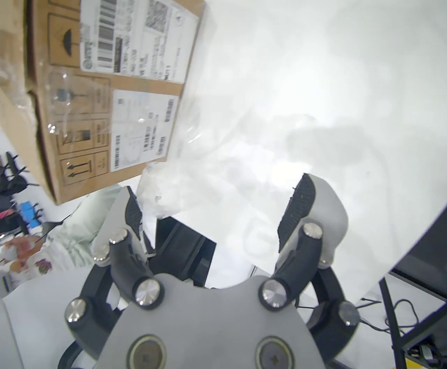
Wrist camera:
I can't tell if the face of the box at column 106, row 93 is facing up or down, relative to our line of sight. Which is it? Down
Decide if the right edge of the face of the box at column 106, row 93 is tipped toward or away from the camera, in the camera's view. Away
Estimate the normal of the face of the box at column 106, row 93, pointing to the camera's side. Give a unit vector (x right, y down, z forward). [0.80, 0.56, -0.22]
